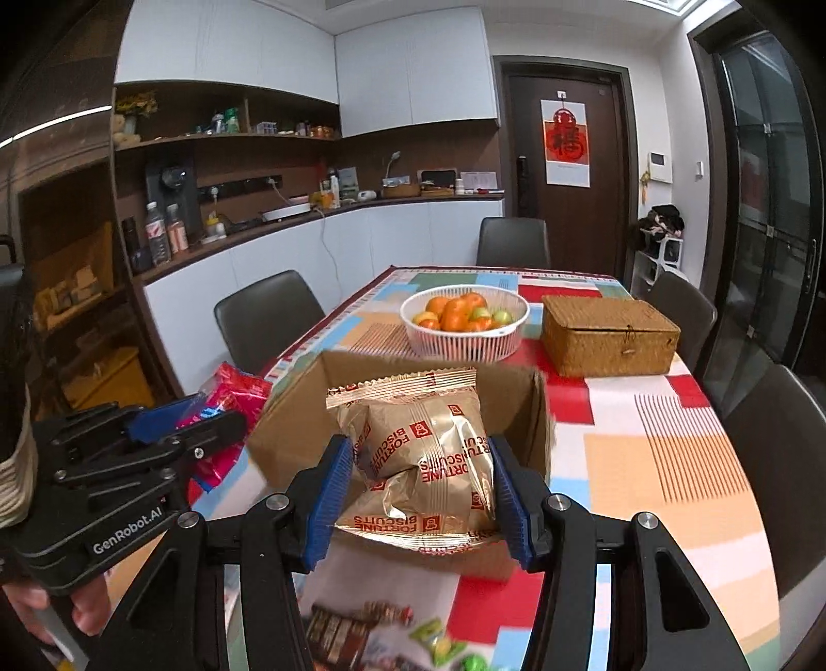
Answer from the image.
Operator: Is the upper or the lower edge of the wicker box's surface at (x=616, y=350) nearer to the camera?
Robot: the upper edge
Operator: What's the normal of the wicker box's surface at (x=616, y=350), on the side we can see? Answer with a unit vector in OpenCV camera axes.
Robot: [-0.13, 0.42, -0.90]
